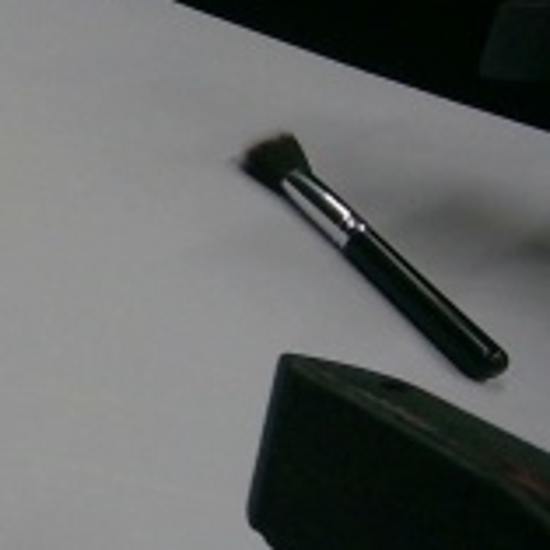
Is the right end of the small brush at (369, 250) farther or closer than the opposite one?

closer

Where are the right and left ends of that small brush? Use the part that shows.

(494, 372) and (258, 142)

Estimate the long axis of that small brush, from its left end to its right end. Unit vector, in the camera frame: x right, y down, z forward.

x=0.46, y=0.63, z=-0.62

